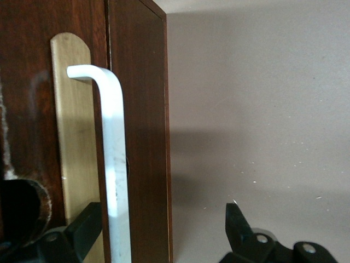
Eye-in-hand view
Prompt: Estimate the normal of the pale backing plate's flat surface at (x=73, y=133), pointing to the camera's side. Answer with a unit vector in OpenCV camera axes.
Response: [0.92, 0.00, -0.40]

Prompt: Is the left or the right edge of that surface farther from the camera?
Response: The right edge

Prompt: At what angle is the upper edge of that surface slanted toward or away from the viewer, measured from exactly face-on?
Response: 0°

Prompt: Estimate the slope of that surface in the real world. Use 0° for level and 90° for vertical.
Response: 89°

